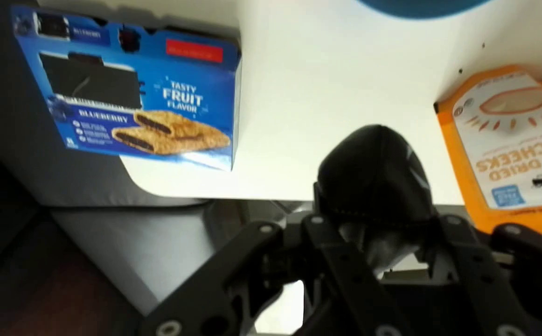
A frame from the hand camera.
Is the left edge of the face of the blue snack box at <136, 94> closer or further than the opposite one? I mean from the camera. further
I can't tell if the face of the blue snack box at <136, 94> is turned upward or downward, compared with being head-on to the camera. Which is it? down
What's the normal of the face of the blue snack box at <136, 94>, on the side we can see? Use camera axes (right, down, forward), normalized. (-0.09, 0.70, -0.71)
